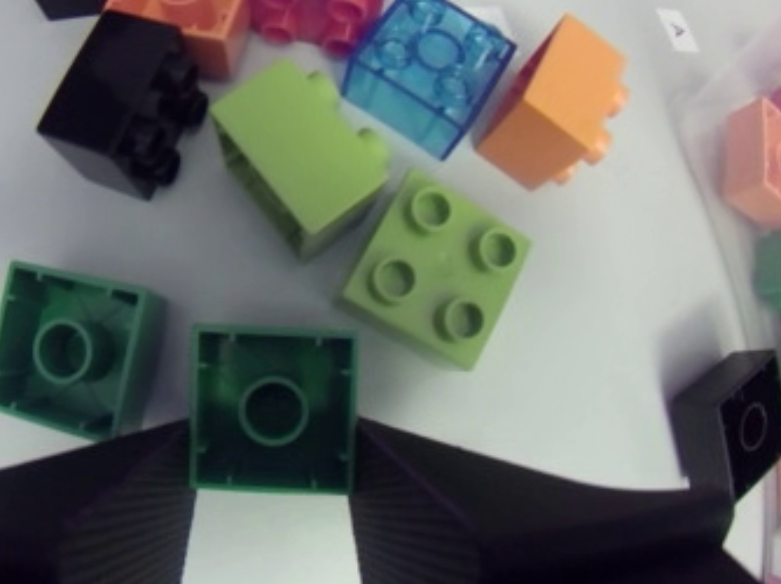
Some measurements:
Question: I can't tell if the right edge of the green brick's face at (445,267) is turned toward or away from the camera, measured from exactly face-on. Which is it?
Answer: away from the camera

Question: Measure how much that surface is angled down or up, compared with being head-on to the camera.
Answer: up by 9 degrees

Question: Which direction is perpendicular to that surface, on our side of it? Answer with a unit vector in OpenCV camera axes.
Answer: (0.19, -0.11, -0.98)

